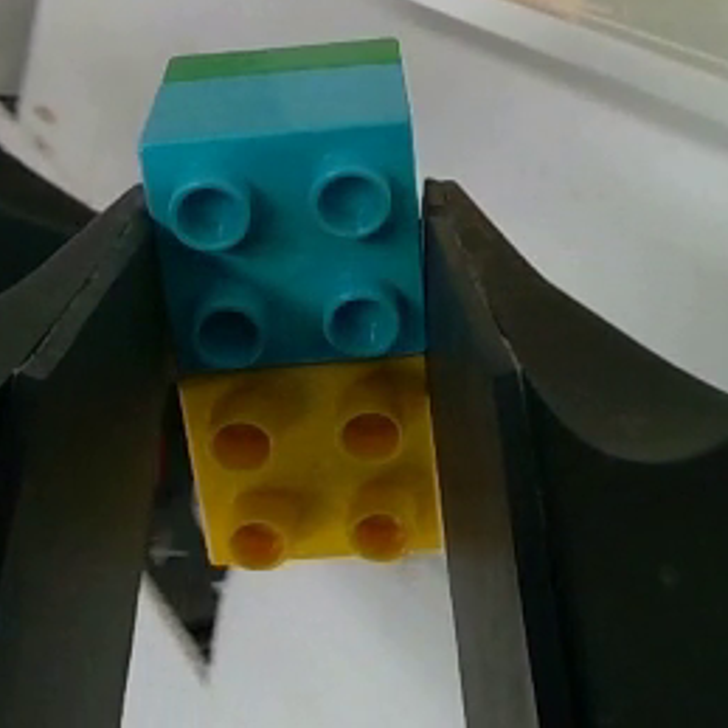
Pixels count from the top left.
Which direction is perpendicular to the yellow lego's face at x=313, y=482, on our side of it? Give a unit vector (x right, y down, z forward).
x=0.04, y=0.50, z=-0.86
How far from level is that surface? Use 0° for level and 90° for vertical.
59 degrees
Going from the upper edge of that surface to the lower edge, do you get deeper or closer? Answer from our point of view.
deeper
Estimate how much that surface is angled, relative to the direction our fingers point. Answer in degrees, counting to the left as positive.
-2
